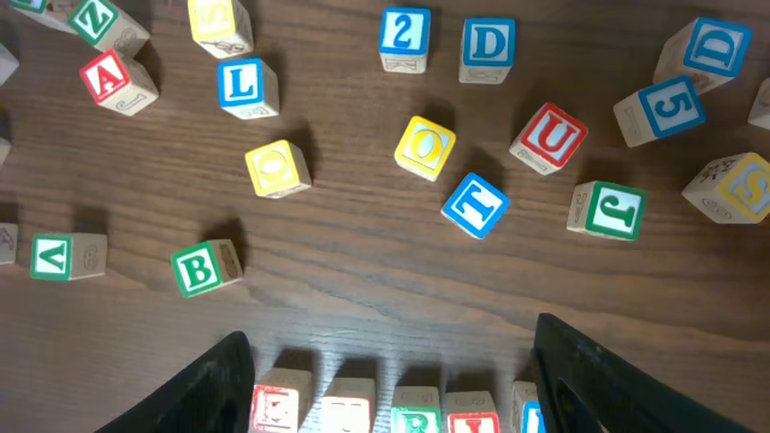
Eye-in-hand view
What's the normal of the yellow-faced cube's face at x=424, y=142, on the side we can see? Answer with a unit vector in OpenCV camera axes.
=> [-0.07, -0.07, -1.00]
